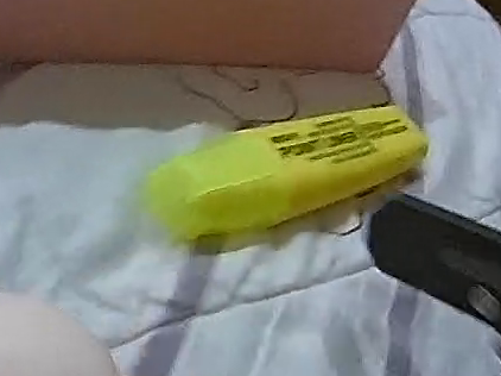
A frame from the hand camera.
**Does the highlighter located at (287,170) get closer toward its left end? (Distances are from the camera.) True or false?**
true

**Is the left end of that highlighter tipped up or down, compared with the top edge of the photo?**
down

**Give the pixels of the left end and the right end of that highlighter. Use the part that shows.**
(147,208) and (424,131)

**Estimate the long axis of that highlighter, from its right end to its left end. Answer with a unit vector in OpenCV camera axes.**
(-0.72, 0.19, -0.66)

